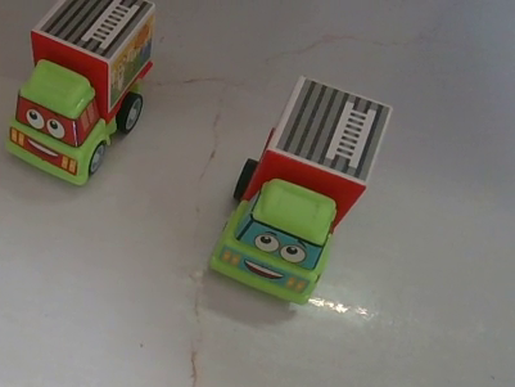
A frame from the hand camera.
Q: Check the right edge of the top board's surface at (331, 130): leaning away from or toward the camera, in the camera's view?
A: away from the camera
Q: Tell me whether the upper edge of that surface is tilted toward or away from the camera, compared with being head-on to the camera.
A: away from the camera
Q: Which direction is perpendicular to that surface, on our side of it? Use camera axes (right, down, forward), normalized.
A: (0.25, -0.57, -0.78)
